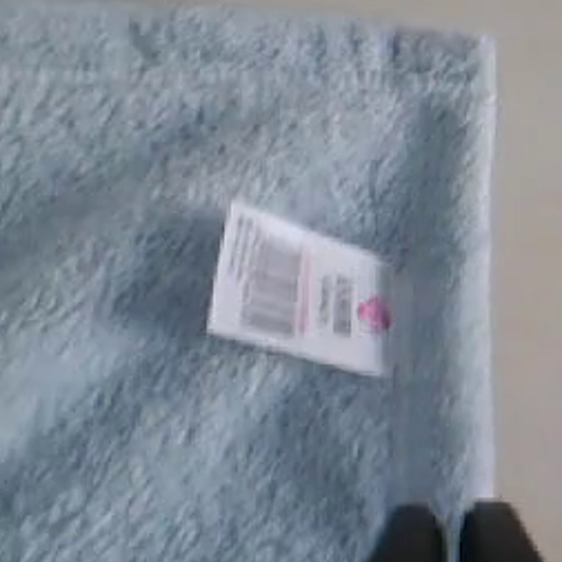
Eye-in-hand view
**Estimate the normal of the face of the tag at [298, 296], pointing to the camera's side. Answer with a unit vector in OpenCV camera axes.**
(0.38, -0.34, -0.86)

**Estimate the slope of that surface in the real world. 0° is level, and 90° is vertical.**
14 deg

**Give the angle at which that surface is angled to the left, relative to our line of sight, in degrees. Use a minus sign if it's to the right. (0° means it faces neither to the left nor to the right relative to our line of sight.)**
-24

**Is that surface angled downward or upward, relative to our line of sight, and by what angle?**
Upward by 21 deg

